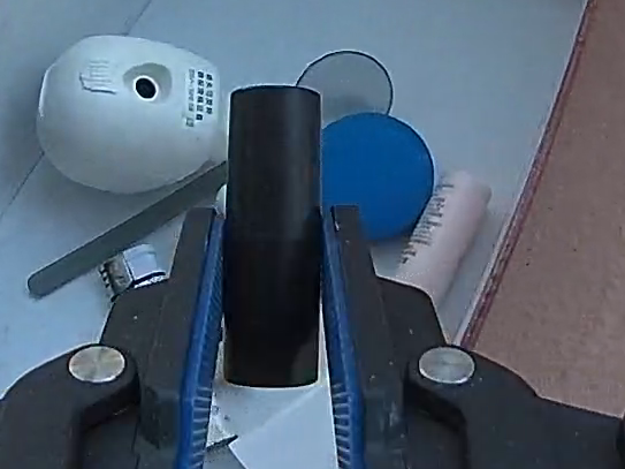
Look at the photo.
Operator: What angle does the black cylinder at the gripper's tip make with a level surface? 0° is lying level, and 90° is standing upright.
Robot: 21 deg
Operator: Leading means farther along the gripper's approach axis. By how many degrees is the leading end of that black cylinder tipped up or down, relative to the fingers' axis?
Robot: 63 deg up
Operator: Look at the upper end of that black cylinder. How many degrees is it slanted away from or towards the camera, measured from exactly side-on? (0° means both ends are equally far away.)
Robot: 3 deg towards
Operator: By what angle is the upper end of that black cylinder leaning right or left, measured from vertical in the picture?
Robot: 1 deg right
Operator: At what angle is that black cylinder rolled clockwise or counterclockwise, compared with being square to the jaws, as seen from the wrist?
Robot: 0 deg
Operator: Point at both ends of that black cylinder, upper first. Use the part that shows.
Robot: (273, 85) and (270, 387)
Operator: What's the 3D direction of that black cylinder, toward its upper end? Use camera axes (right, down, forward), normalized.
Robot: (0.00, -1.00, -0.05)
